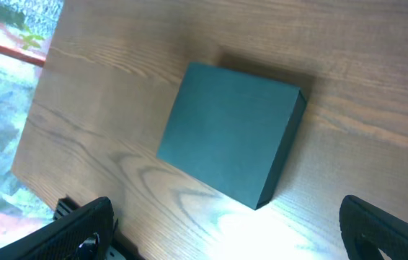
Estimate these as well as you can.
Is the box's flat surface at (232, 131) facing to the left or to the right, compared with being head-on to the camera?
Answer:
left
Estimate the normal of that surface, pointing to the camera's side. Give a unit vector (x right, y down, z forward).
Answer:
[-0.52, -0.12, -0.85]
